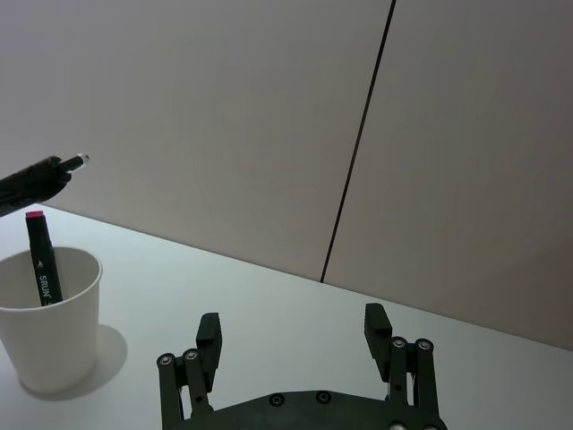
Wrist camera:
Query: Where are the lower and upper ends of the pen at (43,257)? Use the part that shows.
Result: (52,303) and (34,211)
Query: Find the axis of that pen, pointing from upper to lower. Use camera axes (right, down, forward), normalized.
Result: [0.16, 0.99, 0.04]
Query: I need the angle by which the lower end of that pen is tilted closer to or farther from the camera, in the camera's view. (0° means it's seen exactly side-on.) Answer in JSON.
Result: {"direction": "farther", "degrees": 2}
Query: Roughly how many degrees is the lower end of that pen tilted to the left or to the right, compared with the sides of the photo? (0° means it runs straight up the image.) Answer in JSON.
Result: {"direction": "right", "degrees": 11}
